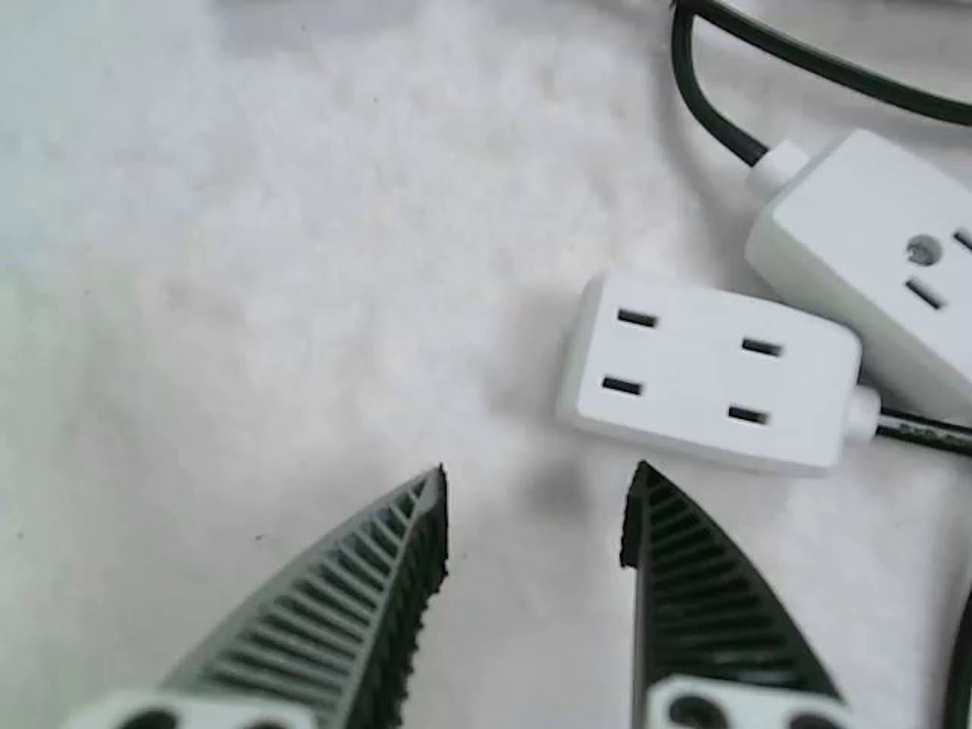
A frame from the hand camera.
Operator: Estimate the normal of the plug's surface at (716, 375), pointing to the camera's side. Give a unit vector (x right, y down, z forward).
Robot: [-0.04, -0.10, -0.99]
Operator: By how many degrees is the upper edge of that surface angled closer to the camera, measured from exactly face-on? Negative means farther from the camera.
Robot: -5
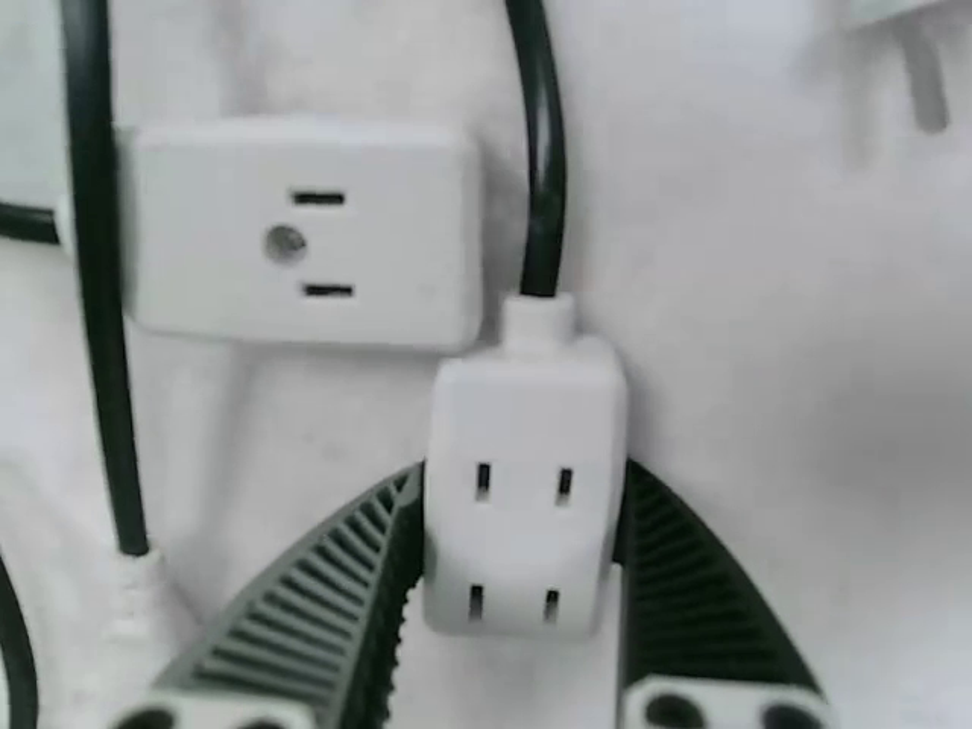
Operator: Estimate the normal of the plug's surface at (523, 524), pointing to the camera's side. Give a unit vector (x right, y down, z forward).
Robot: [-0.06, 0.26, -0.96]
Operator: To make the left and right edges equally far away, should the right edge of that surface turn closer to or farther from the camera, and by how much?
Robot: Turn it 1° farther from the camera
